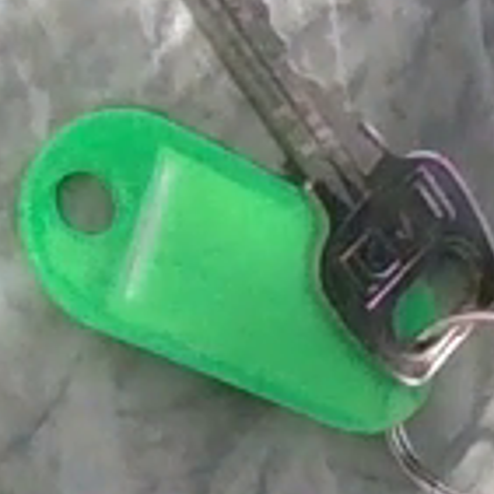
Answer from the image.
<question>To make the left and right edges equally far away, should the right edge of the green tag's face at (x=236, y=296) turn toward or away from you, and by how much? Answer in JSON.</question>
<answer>{"turn": "toward", "degrees": 30}</answer>
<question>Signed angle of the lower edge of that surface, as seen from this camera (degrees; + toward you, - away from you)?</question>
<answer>1</answer>
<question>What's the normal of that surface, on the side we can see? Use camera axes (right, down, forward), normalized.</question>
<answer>(0.50, -0.03, -0.86)</answer>
